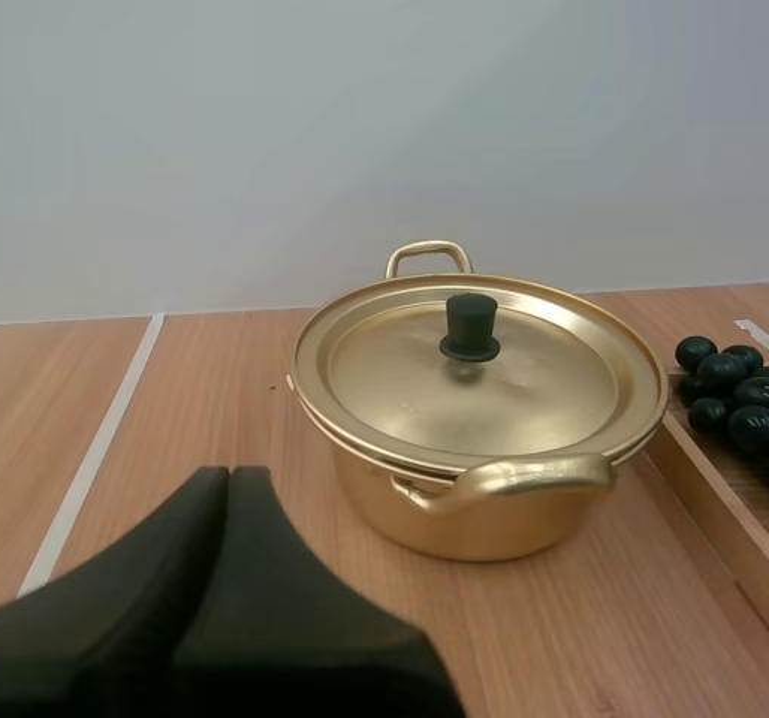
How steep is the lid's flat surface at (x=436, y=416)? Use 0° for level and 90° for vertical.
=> 1 degree
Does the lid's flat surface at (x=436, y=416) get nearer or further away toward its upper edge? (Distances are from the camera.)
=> further away
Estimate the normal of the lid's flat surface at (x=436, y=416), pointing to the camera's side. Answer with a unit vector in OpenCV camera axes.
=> (0.01, -0.85, -0.52)
